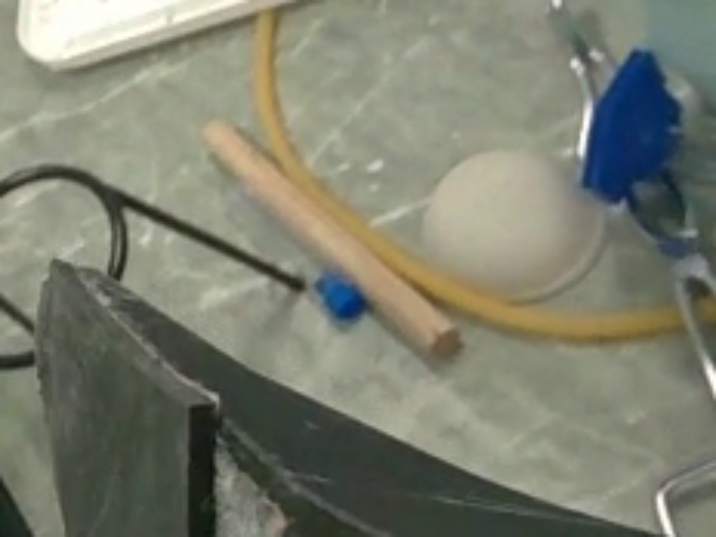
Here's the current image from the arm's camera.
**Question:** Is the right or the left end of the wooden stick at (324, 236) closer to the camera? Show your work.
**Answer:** Ends: right (452, 352); left (204, 129)
Axis, left to right (right, down, forward): x=0.60, y=0.58, z=-0.55
Result: The right end.

